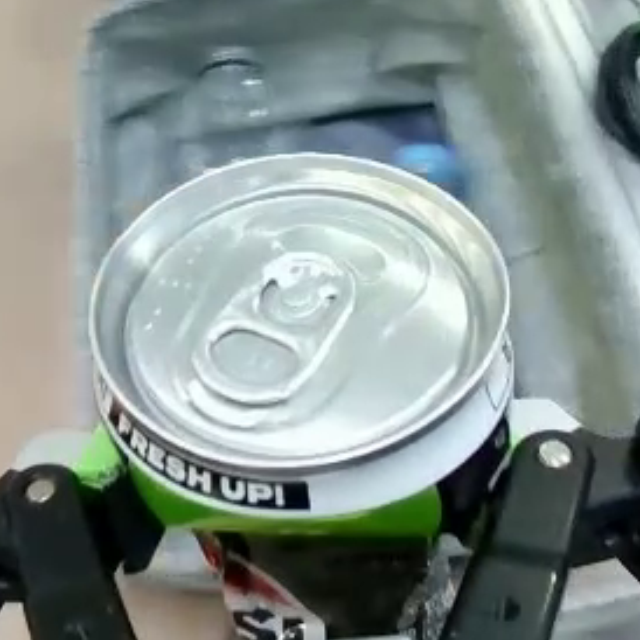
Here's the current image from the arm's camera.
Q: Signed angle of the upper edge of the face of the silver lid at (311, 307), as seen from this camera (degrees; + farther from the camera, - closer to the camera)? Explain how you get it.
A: Normal (right, down, forward): x=-0.04, y=-0.50, z=-0.86
Result: 31
